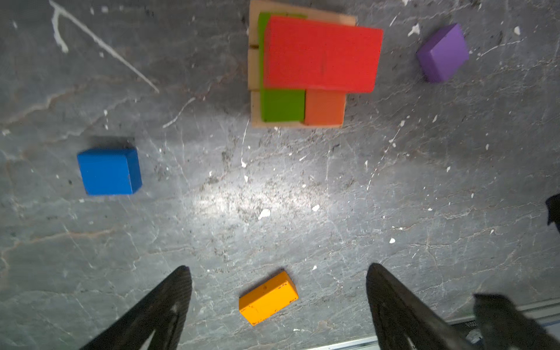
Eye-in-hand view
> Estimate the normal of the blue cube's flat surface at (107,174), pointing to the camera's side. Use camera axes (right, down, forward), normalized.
[0.19, 0.35, -0.92]
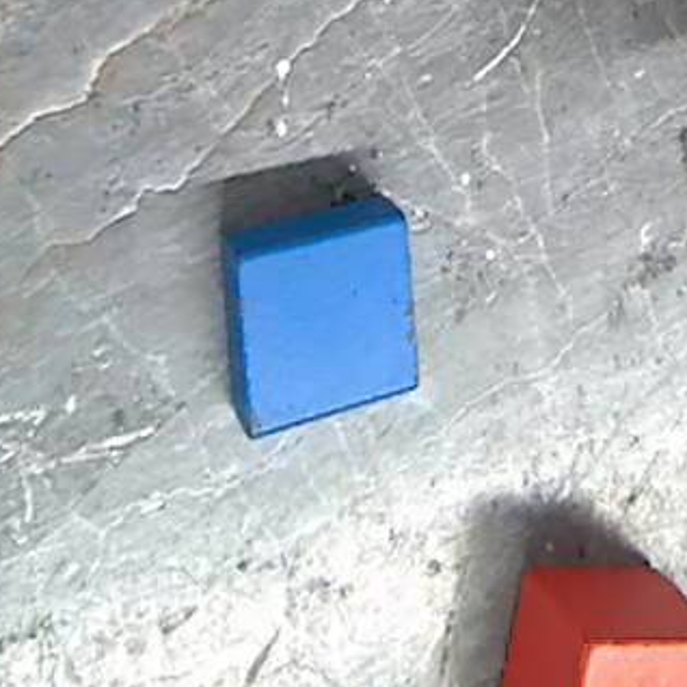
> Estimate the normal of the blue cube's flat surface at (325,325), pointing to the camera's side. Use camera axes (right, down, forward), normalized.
[0.26, 0.28, -0.92]
